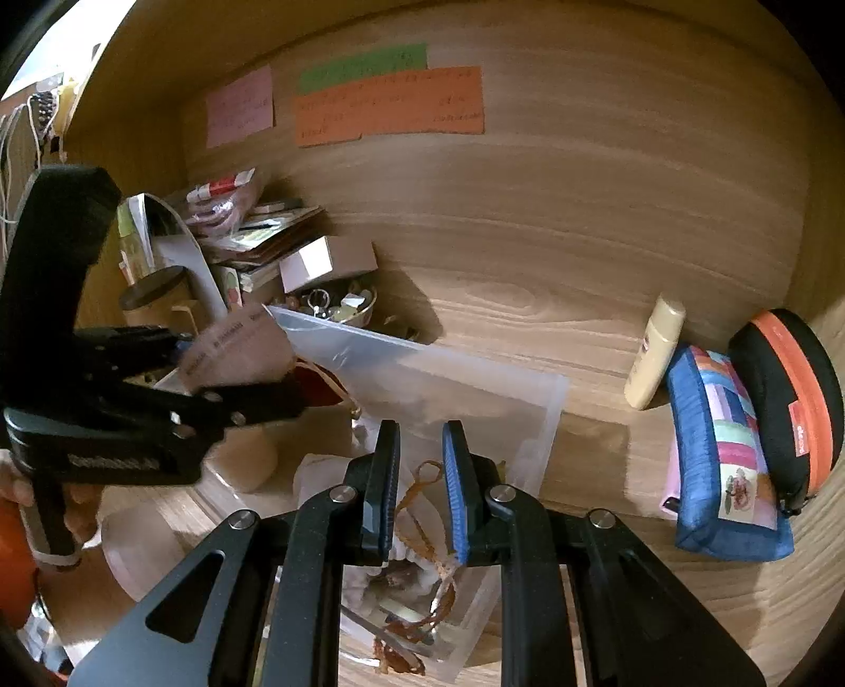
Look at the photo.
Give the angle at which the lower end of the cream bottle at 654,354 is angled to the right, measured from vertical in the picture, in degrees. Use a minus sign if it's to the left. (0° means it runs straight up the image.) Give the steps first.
Ends: lower 632,408; upper 673,298
Result: -20
